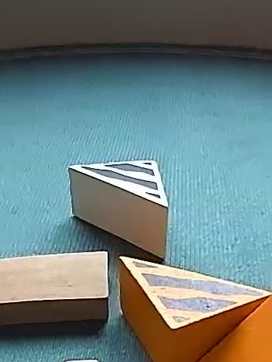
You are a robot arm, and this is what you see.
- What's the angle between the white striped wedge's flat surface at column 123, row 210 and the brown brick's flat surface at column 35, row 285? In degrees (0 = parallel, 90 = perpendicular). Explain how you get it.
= Normal (right, down, forward): (-0.63, 0.39, -0.67)
Other normal: (-0.01, -0.85, -0.53)
Result: 88°
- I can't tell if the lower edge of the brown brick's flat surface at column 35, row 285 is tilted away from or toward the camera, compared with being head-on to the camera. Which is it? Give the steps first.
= Normal (right, down, forward): (-0.01, -0.85, -0.53)
Result: toward
